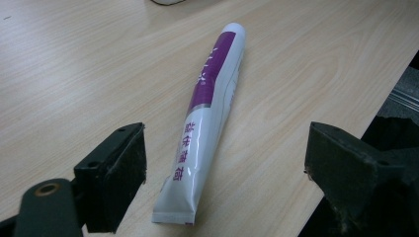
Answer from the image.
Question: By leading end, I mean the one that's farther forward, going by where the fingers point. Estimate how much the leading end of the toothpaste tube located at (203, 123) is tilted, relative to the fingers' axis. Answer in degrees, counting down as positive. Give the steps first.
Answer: Ends: upper (235, 23); lower (170, 227)
Axis, lower to upper (right, down, forward): x=0.23, y=-0.77, z=0.60
Fingers: x=0.00, y=-0.32, z=0.95
Result: -33

